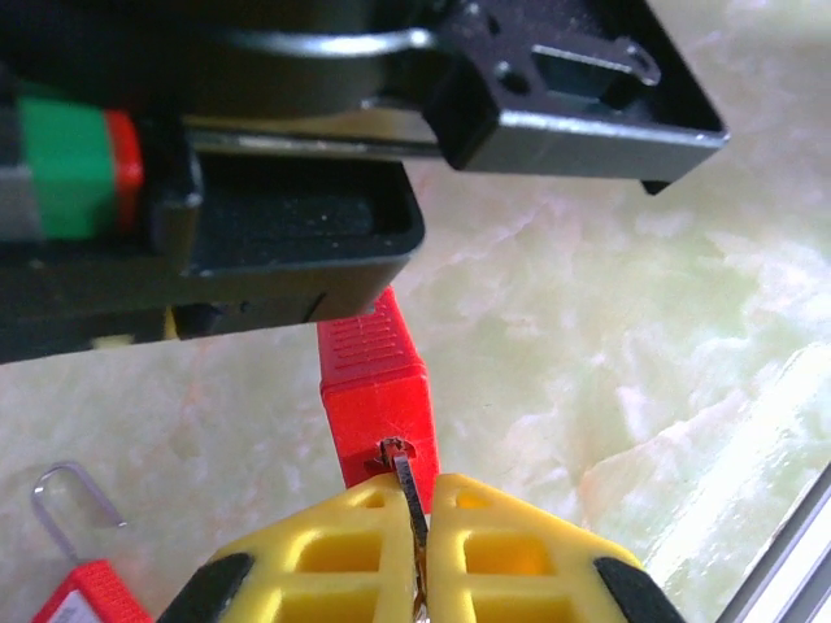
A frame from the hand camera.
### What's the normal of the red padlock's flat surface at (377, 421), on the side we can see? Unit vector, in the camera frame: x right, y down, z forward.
(0.16, 0.40, -0.90)

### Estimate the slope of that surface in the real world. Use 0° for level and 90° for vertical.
40°

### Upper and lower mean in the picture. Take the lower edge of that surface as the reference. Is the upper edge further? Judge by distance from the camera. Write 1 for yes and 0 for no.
0

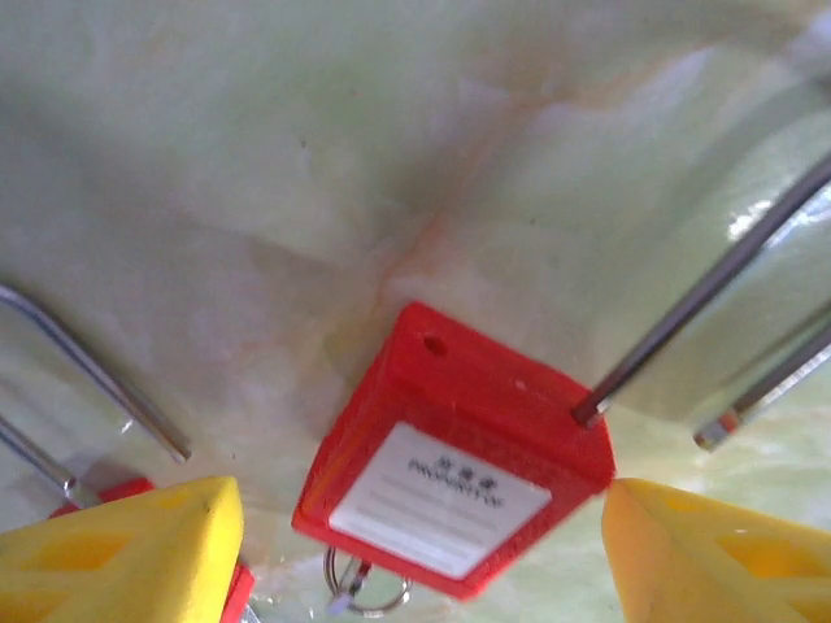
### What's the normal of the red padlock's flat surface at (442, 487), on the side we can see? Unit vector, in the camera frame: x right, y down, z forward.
(-0.14, 0.55, -0.83)

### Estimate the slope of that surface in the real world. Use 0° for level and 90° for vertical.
0°

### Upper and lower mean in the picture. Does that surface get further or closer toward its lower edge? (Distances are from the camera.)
Further

